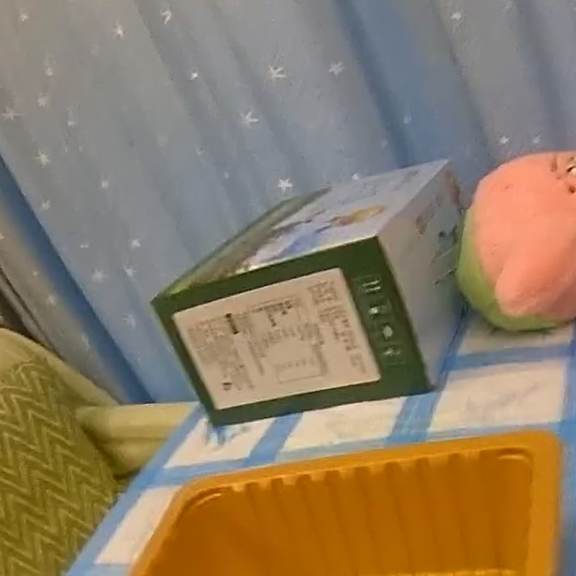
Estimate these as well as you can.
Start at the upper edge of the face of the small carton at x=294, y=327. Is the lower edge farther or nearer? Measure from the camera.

Farther.

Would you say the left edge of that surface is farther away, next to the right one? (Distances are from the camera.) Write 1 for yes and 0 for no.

1

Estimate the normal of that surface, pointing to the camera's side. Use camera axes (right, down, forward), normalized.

[-0.37, 0.37, -0.85]

